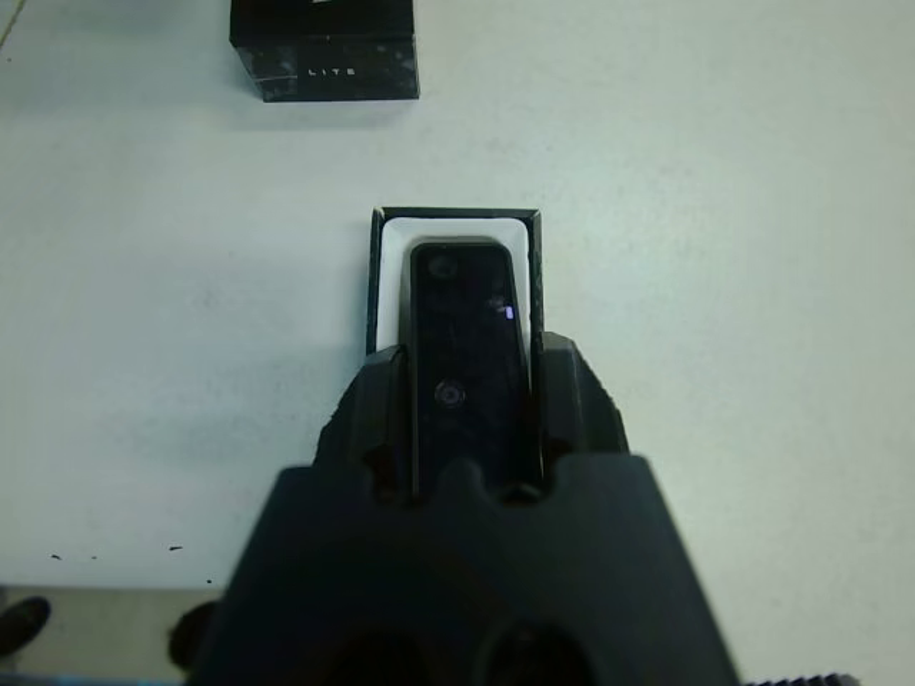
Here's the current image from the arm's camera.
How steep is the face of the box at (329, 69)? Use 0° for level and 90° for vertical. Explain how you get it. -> Normal (right, down, forward): (0.06, 0.98, -0.21)
Up: (0.02, -0.17, -0.98)
Result: 88°
